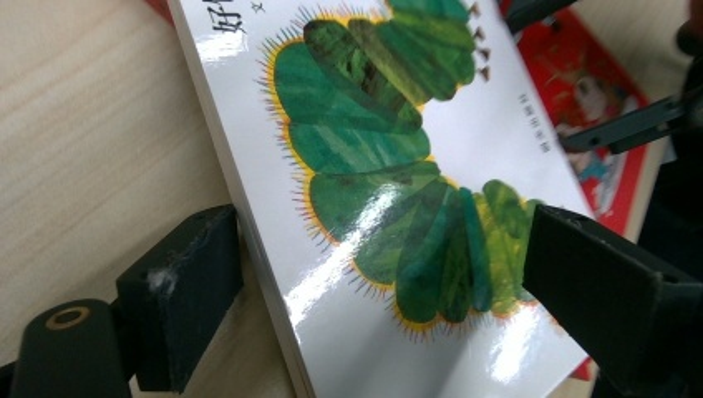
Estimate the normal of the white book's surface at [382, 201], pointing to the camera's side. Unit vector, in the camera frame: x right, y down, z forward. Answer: [0.39, -0.21, -0.90]
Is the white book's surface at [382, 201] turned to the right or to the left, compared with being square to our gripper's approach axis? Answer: Right
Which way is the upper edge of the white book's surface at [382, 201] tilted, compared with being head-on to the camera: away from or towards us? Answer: Away
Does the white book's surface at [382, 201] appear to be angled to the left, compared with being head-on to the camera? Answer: Nope
